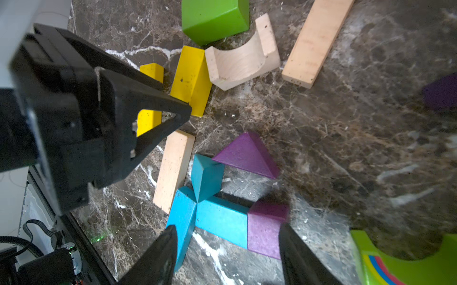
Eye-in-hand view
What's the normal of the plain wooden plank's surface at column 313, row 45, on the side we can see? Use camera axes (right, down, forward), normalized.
[-0.44, 0.00, -0.90]

